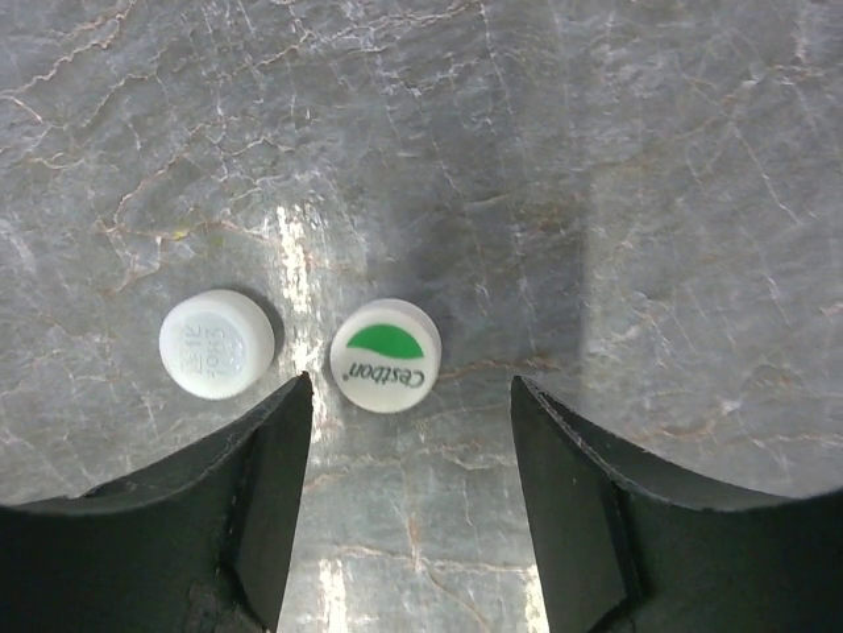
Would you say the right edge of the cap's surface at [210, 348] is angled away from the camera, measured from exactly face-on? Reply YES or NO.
NO
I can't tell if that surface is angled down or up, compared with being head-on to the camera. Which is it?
down
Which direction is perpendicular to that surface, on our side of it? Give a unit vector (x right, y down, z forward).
x=-0.08, y=0.20, z=-0.98
